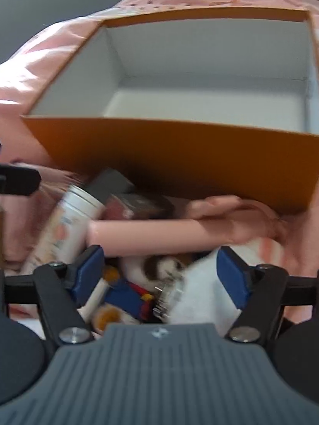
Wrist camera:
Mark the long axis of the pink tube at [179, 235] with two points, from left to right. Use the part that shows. [87, 242] and [270, 225]
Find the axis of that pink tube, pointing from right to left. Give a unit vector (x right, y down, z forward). x=-0.96, y=0.06, z=-0.27
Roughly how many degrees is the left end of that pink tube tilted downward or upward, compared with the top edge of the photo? down by 5°
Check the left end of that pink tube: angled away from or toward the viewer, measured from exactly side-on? toward
